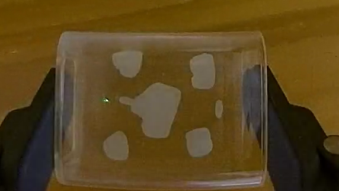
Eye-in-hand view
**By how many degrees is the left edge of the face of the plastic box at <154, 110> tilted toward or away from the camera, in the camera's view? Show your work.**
Normal (right, down, forward): (-0.06, 0.03, -1.00)
Result: 5° away

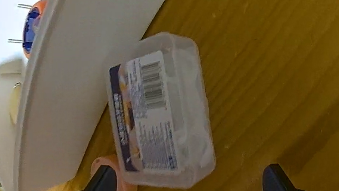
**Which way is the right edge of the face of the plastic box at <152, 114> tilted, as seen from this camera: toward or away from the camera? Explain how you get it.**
Normal (right, down, forward): (-0.55, 0.05, -0.83)
Result: toward

